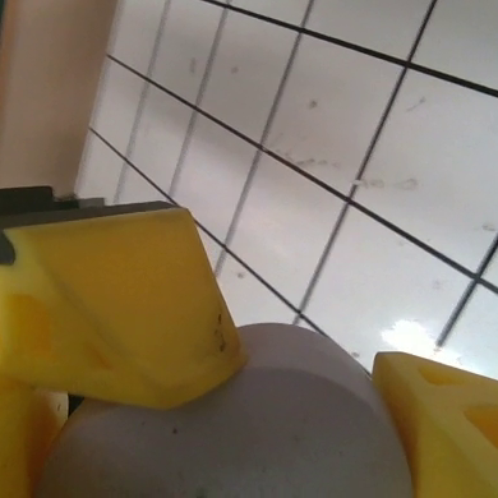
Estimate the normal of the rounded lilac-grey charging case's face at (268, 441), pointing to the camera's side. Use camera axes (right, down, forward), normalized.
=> x=0.12, y=-0.27, z=-0.96
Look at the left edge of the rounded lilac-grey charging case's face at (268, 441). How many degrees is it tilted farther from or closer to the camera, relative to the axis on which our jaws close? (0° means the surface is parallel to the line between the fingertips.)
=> 3° closer to the camera
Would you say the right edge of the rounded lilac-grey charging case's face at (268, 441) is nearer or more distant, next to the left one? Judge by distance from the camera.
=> more distant
